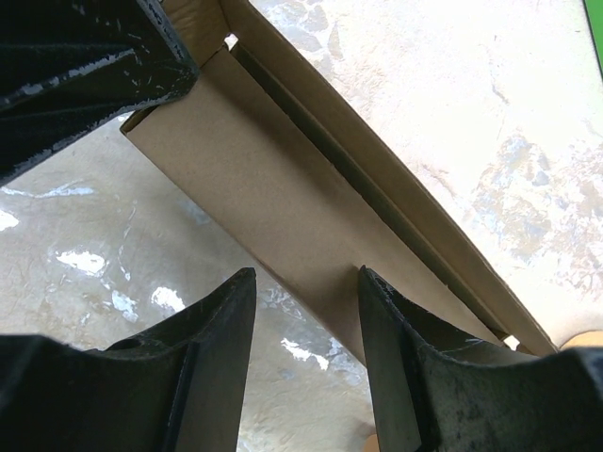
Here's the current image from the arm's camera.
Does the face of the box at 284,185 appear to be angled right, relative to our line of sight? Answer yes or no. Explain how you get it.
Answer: Normal (right, down, forward): [0.20, 0.02, -0.98]
Result: yes
